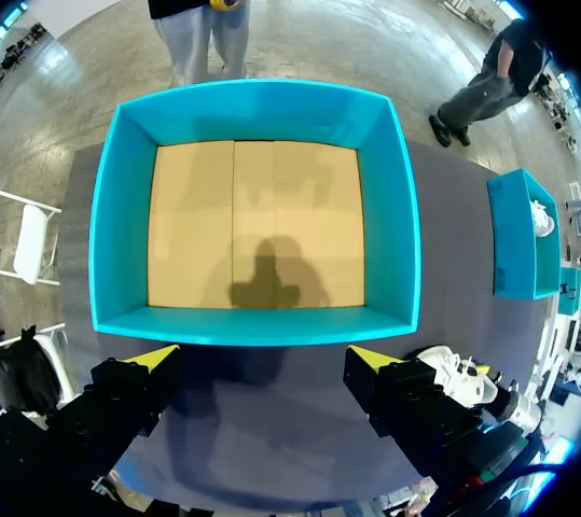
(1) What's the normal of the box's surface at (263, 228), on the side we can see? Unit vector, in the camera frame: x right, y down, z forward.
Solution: (0.12, -0.03, -0.99)
